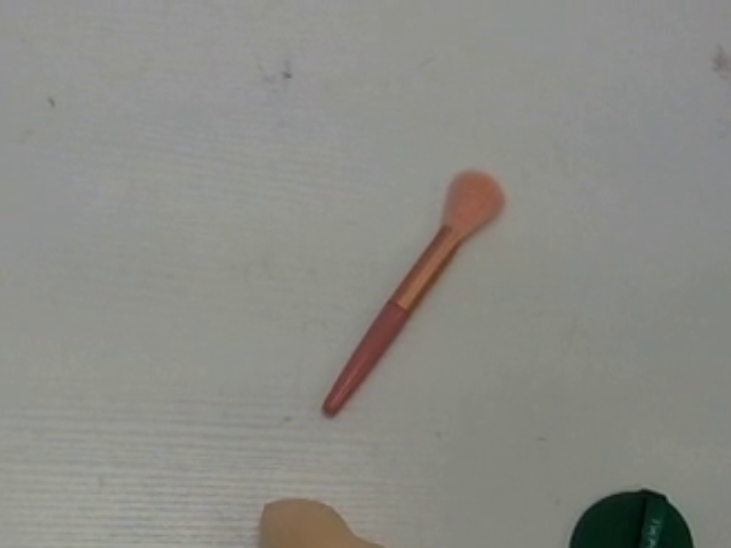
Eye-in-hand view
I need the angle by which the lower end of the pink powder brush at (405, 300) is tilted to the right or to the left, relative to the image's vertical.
to the left by 35°
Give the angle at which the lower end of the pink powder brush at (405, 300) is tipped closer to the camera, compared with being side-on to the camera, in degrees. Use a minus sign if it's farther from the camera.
24
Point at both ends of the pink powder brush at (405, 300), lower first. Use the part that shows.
(325, 413) and (492, 177)
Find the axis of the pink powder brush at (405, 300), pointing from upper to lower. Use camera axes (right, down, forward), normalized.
(-0.55, 0.74, -0.40)
